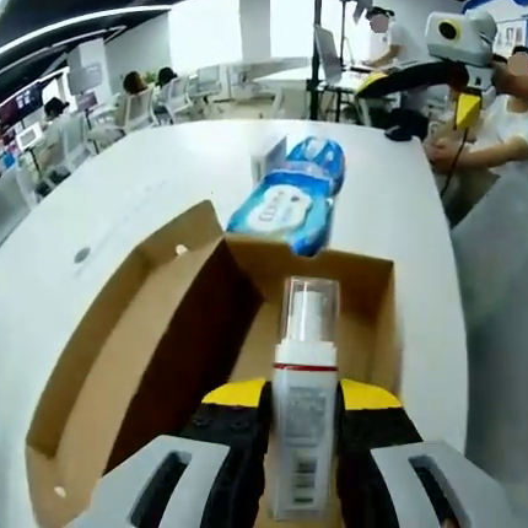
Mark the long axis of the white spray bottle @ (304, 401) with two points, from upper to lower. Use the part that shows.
(315, 277) and (291, 521)
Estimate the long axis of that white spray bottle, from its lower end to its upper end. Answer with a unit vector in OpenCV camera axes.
x=0.15, y=-0.91, z=0.38
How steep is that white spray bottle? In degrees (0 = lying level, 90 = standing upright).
19 degrees.
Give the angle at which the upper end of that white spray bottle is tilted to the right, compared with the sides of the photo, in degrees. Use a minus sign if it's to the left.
6
